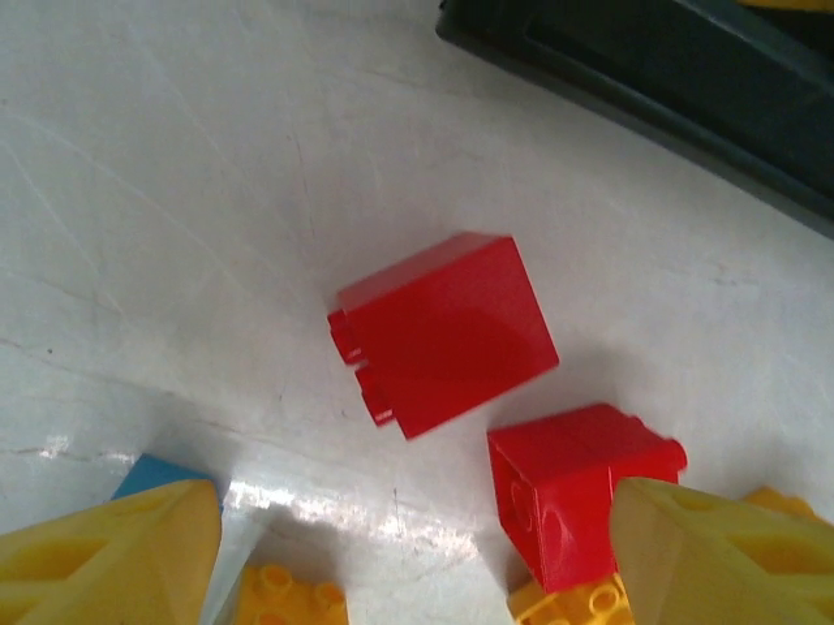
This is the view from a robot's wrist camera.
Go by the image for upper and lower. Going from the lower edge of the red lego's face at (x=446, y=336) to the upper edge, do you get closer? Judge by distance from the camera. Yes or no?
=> Yes
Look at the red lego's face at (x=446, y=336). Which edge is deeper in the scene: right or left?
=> Right
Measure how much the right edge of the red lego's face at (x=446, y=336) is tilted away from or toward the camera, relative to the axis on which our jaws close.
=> Away by 11 degrees
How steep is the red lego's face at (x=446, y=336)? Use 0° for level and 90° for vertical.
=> 1 degree
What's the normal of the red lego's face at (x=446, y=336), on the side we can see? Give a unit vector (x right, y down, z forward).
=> [0.20, 0.20, -0.96]
